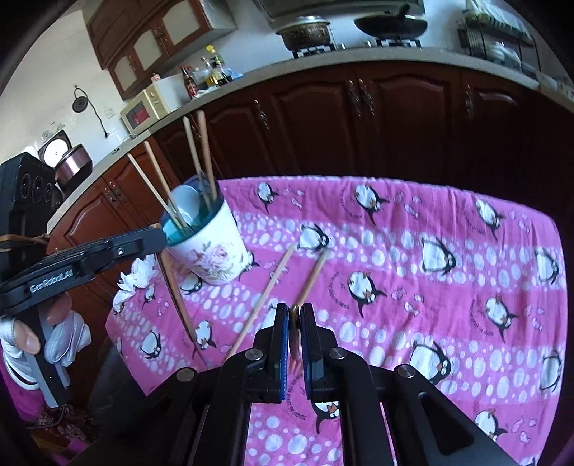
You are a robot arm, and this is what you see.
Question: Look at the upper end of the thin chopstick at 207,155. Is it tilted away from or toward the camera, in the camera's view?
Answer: Toward the camera

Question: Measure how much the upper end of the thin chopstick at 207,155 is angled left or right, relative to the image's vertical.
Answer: 9° left

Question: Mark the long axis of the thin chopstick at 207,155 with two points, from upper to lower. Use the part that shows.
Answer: 200,109 and 215,201

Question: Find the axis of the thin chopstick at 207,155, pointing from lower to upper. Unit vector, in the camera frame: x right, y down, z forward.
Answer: (-0.04, -0.84, -0.53)

